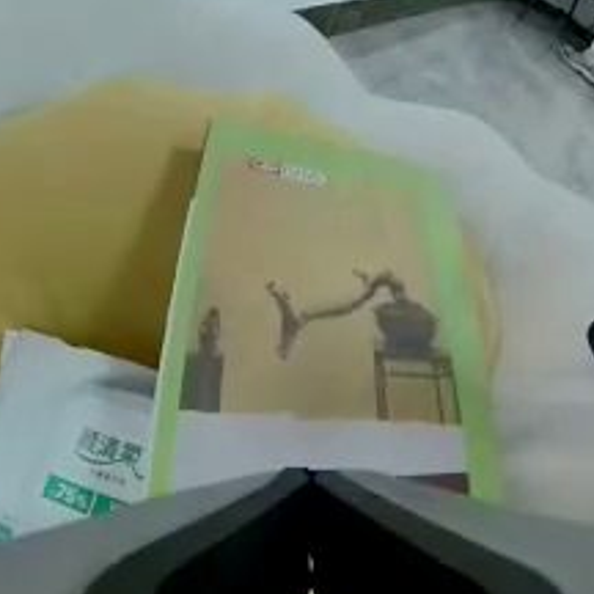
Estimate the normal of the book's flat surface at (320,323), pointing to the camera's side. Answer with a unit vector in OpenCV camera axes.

x=0.26, y=-0.44, z=-0.86

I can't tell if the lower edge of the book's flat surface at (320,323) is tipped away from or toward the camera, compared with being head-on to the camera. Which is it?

toward

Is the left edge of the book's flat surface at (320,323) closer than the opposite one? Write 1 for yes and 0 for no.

1

